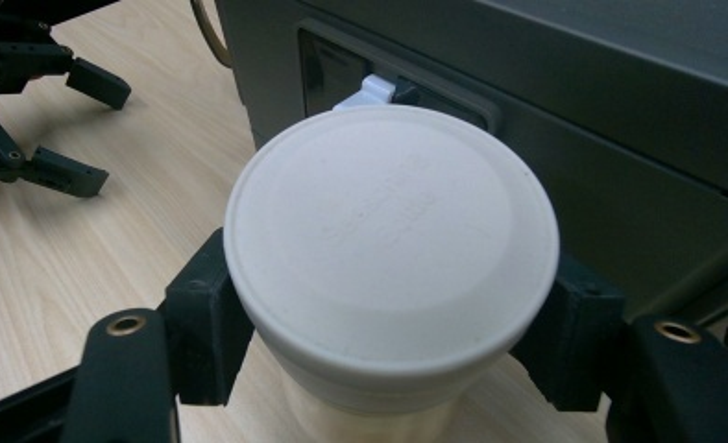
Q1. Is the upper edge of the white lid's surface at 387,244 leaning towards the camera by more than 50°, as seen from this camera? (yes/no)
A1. No.

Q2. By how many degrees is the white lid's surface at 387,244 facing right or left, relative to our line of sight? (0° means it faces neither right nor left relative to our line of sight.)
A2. 8° right.

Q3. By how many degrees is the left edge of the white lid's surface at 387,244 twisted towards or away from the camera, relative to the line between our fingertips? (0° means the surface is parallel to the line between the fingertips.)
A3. 0°.

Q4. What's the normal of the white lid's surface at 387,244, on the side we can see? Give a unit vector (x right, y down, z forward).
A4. (0.07, -0.57, -0.82)

